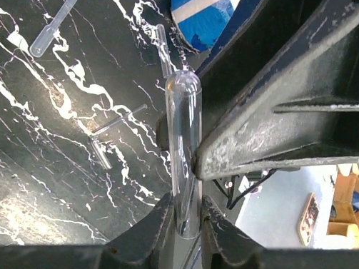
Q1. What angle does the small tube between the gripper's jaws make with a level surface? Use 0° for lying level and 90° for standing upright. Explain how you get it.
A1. Ends: upper (181, 70); lower (188, 238)
Axis, lower to upper (right, down, forward): (-0.04, -0.87, -0.48)
Up: (0.71, -0.14, -0.69)
Result: 25°

